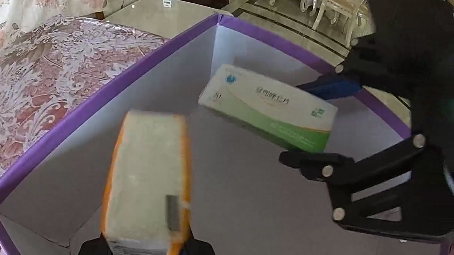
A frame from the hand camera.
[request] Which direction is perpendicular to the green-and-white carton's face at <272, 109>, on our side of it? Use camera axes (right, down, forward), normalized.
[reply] x=-0.12, y=-0.47, z=-0.87
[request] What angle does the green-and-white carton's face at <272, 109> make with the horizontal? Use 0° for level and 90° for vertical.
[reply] 21°
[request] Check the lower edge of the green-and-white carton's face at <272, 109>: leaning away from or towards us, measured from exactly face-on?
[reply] towards
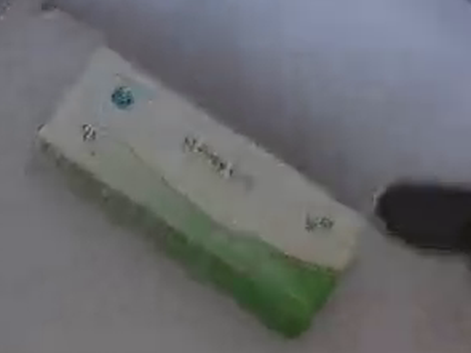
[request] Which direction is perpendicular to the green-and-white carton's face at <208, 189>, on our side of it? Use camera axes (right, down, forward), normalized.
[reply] x=0.34, y=-0.55, z=-0.76
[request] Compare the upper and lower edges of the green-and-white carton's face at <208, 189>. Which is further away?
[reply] upper
